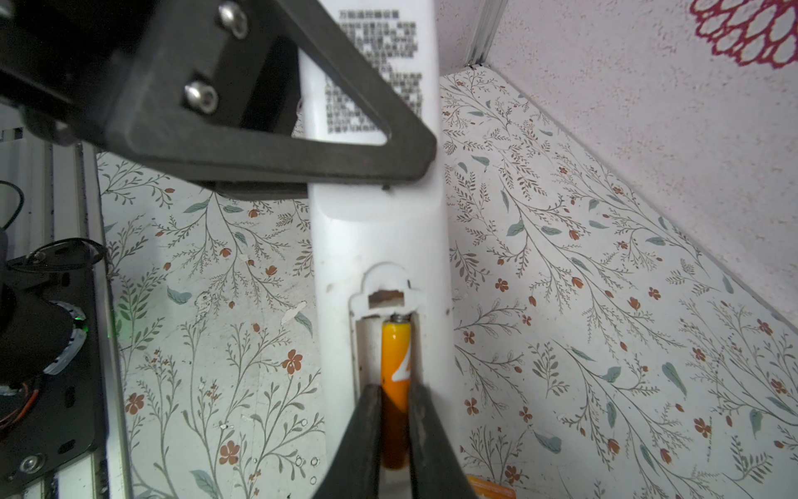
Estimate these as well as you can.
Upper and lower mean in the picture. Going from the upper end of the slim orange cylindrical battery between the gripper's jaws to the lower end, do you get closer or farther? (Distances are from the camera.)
farther
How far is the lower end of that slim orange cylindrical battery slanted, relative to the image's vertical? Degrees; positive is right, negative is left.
0
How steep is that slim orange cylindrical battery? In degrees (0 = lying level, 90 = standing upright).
37 degrees
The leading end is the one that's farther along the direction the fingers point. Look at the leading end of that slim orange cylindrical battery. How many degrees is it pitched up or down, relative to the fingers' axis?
68 degrees up
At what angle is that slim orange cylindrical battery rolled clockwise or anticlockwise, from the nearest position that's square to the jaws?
1 degree clockwise
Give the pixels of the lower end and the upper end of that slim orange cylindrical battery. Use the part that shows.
(x=394, y=468) and (x=396, y=314)
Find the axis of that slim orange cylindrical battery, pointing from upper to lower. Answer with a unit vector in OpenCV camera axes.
x=-0.01, y=0.99, z=0.11
